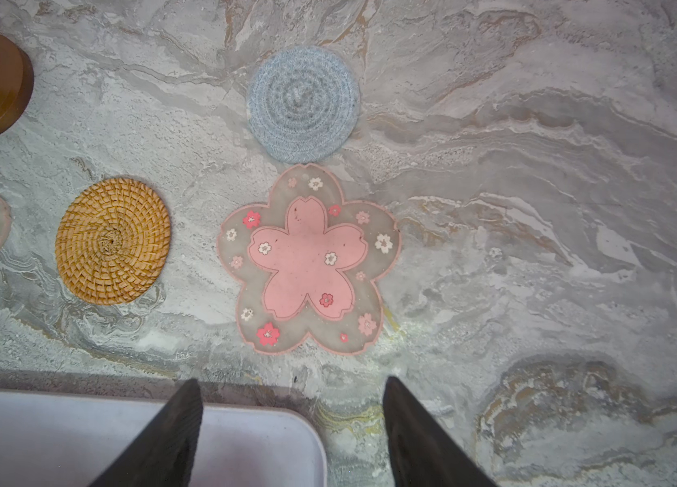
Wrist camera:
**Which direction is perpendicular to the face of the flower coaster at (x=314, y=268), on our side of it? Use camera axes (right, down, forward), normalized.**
[0.10, -0.16, -0.98]

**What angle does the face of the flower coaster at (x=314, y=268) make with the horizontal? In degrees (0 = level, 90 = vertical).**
0°.

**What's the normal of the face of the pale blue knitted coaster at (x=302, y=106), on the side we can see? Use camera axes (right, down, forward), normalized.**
[0.14, -0.17, -0.98]

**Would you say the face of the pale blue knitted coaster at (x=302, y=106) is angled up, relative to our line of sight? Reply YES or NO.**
YES

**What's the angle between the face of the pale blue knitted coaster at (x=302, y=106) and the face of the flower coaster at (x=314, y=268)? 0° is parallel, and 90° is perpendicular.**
2°.

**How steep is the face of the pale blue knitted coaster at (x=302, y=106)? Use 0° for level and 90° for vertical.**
2°.

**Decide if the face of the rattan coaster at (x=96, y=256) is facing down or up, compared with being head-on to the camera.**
Up.

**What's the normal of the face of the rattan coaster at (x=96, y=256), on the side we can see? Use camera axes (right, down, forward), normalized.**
[0.10, -0.14, -0.98]

